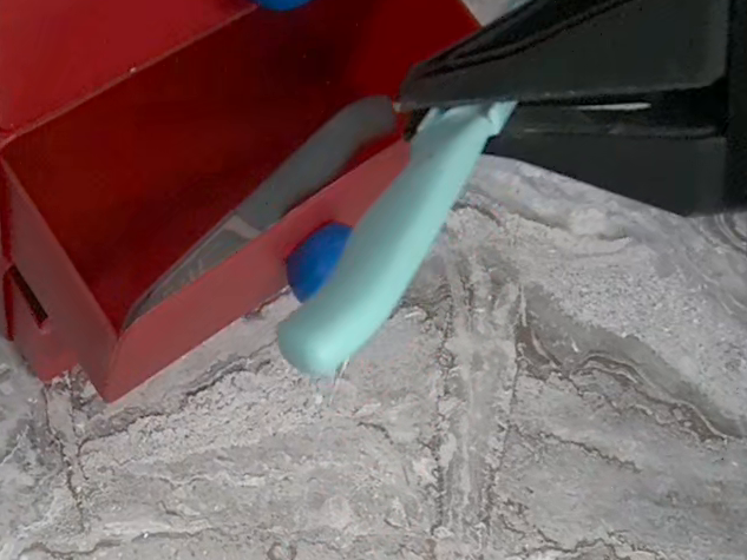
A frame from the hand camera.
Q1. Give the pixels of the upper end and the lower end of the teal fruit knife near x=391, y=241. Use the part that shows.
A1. x=479, y=82 and x=315, y=380

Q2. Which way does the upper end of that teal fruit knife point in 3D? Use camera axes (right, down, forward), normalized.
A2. (0.39, -0.69, 0.61)

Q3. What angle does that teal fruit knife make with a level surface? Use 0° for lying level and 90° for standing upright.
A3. 2 deg

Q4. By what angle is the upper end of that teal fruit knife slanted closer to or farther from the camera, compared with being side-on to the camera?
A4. 41 deg farther from the camera

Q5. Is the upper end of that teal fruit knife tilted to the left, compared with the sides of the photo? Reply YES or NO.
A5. NO

